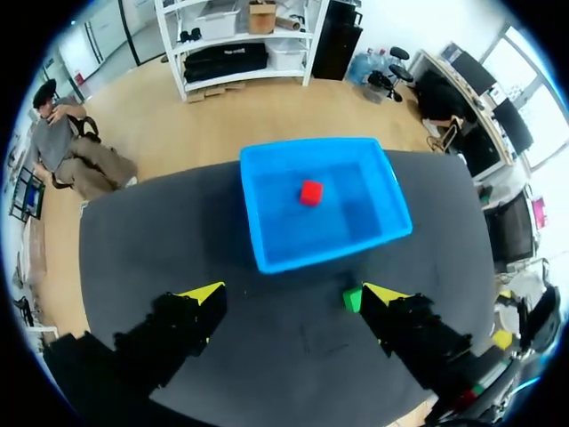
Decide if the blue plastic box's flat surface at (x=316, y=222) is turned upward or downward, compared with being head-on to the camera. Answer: upward
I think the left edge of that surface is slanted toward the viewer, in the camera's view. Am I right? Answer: yes
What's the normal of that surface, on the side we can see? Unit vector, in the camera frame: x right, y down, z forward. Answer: x=0.10, y=-0.27, z=-0.96
